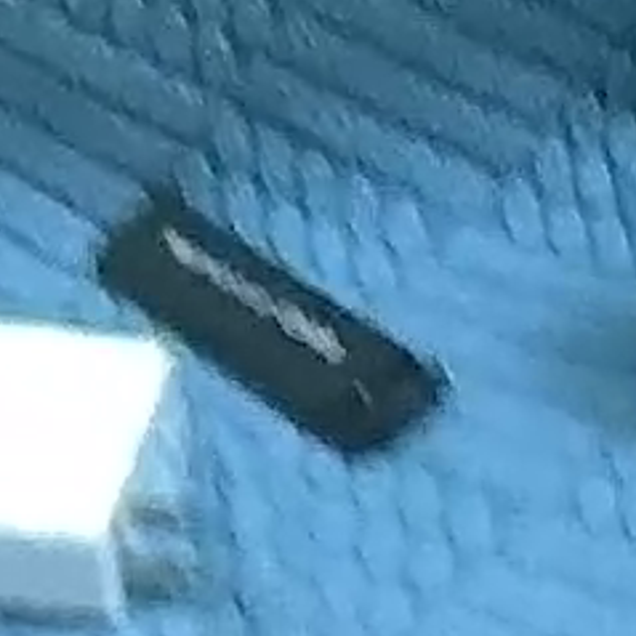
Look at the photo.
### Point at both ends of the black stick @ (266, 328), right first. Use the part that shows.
(420, 437) and (111, 220)

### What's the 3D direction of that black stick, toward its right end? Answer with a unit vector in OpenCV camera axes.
x=0.69, y=0.47, z=-0.55

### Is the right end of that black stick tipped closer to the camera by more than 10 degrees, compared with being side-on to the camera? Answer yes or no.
yes

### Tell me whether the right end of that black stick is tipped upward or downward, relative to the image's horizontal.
down

